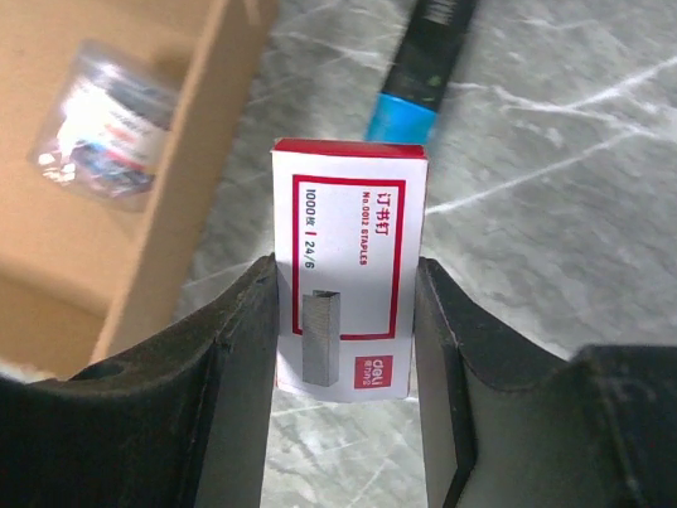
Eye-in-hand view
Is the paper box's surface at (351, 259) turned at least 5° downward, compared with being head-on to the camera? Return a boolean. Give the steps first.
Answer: Normal (right, down, forward): (-0.05, 0.38, -0.93)
Result: True
